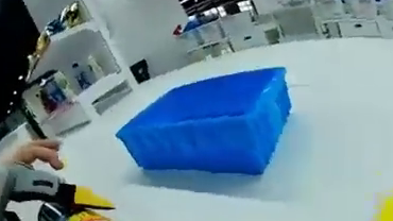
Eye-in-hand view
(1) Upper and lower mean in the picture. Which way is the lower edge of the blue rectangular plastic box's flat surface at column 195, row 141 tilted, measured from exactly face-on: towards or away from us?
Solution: Away from us.
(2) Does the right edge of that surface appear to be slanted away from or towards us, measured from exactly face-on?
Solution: Towards us.
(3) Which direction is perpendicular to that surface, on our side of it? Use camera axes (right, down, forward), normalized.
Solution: (-0.46, 0.52, -0.72)
